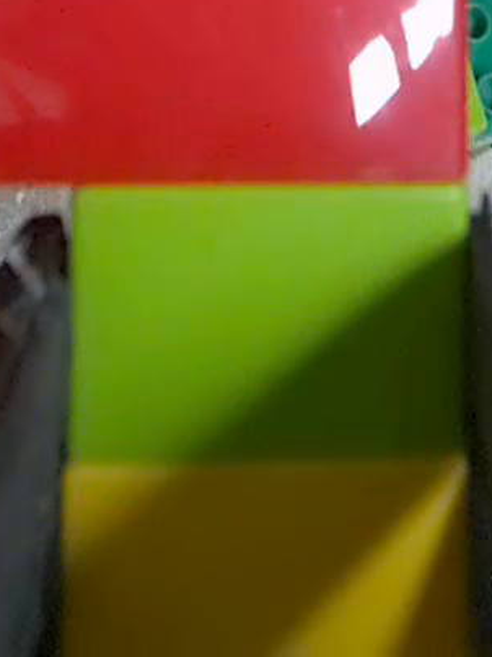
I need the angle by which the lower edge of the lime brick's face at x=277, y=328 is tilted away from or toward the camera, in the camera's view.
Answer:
Away by 27 degrees
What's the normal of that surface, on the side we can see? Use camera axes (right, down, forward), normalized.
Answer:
(-0.01, 0.45, -0.89)
